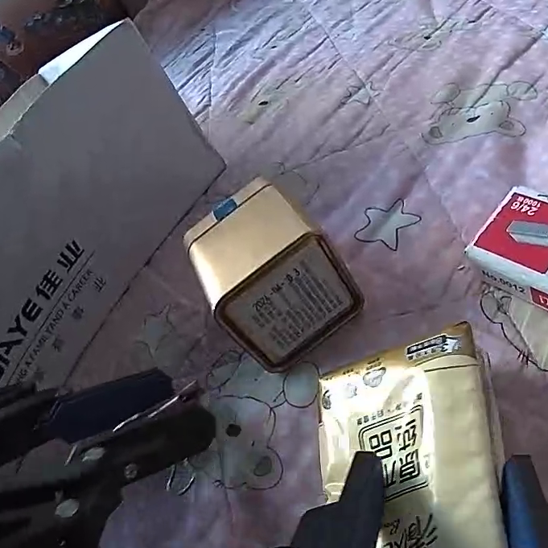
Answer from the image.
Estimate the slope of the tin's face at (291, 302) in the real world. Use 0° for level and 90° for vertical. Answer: 89°.
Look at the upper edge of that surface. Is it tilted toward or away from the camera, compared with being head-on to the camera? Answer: Toward.
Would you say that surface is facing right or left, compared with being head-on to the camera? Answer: Right.
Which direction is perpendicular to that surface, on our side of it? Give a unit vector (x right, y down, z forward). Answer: x=0.35, y=0.50, z=-0.79
